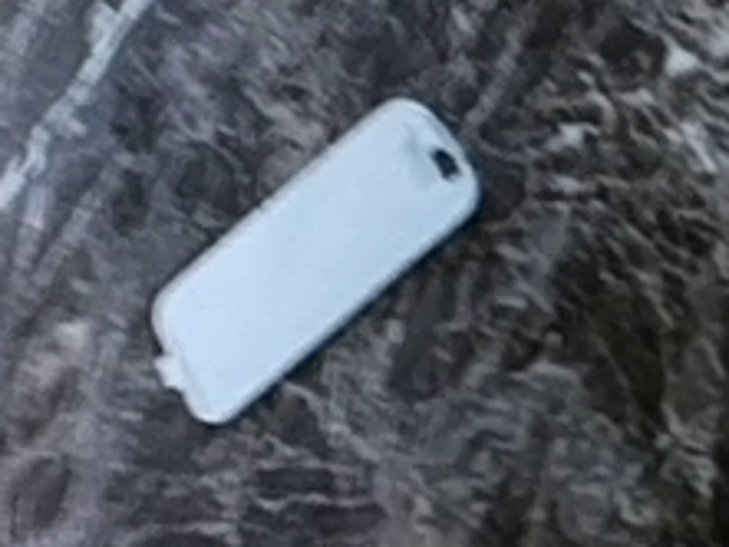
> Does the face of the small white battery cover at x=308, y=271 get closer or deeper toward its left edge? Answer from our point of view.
deeper
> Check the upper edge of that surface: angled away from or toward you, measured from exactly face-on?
away
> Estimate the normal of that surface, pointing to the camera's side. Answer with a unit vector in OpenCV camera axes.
x=-0.49, y=-0.36, z=-0.80
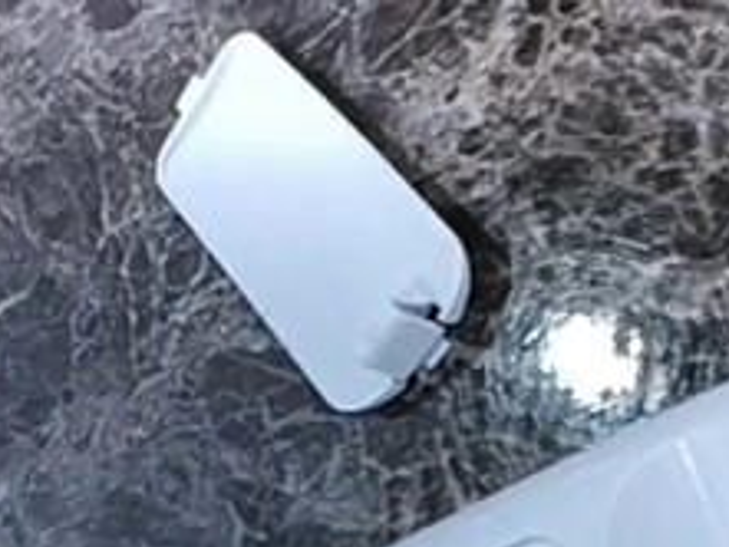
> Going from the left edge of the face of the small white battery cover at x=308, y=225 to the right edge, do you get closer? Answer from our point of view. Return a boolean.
true
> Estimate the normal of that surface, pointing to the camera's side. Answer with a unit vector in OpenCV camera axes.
x=-0.67, y=-0.17, z=-0.73
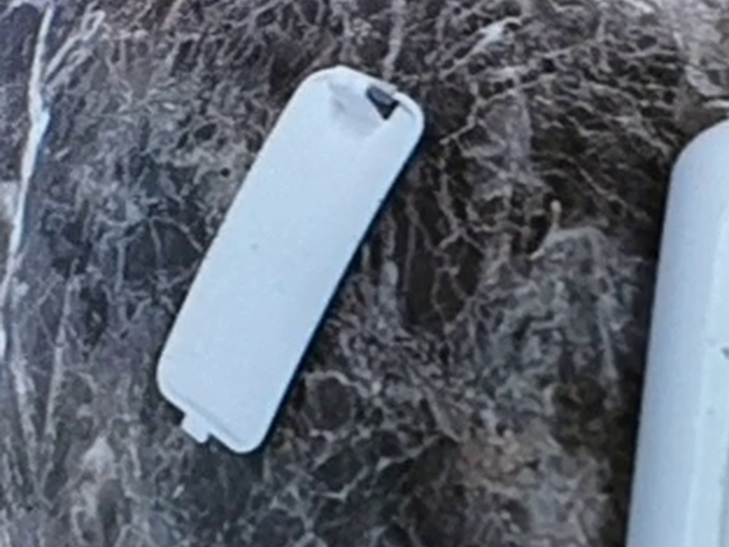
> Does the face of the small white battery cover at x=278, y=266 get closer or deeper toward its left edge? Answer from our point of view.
deeper
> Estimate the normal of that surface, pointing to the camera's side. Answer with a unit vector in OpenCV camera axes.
x=-0.50, y=-0.20, z=-0.84
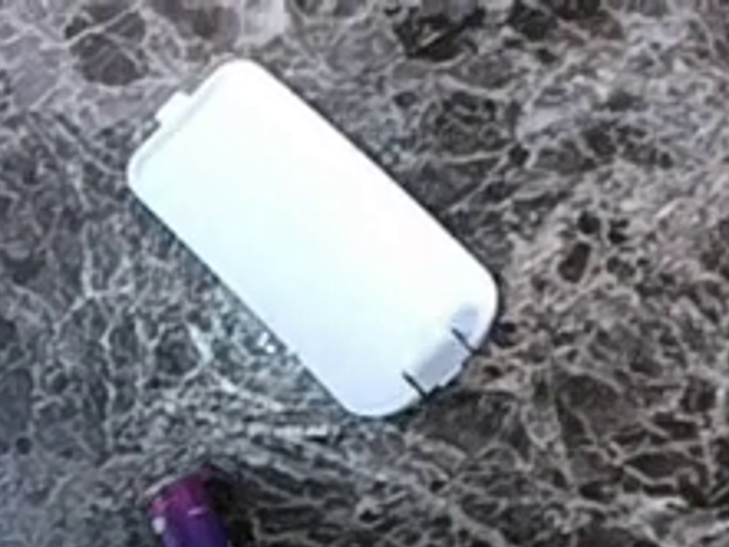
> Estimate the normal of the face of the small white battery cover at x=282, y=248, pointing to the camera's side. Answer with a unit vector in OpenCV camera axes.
x=-0.39, y=-0.23, z=-0.89
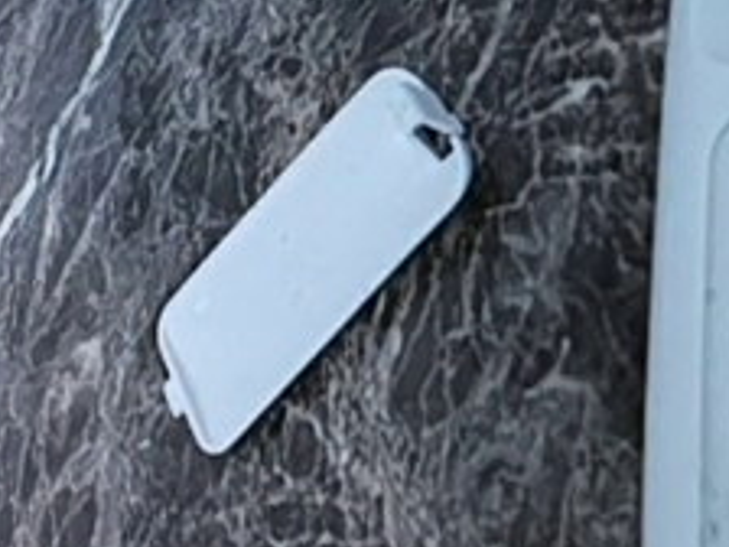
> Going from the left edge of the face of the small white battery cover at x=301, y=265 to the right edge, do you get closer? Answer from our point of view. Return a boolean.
true
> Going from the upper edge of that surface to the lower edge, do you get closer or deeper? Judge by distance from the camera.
closer
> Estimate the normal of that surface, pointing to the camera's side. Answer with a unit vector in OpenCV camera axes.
x=-0.64, y=-0.24, z=-0.73
